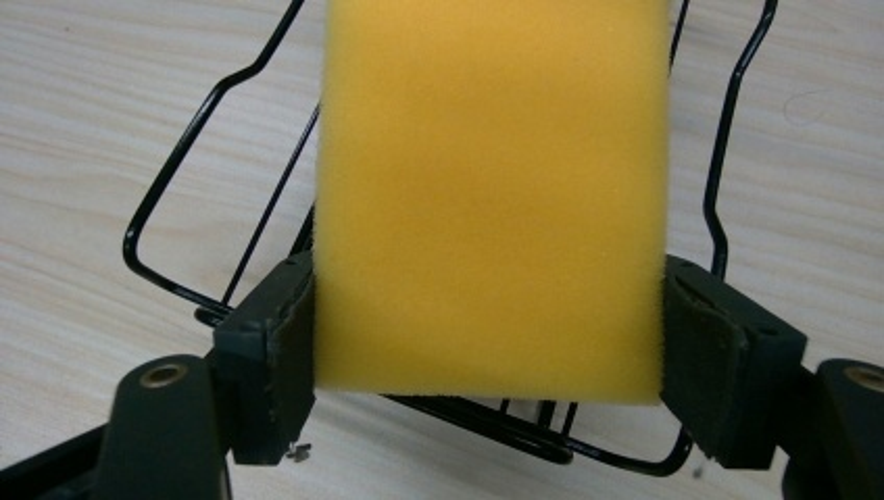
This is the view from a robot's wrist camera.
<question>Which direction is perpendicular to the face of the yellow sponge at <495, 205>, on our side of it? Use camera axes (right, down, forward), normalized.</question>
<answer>(-0.01, 0.02, -1.00)</answer>
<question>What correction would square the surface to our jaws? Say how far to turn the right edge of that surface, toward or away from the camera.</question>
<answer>Turn it 1° away from the camera.</answer>
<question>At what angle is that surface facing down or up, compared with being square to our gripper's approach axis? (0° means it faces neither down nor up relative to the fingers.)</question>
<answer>17° up.</answer>
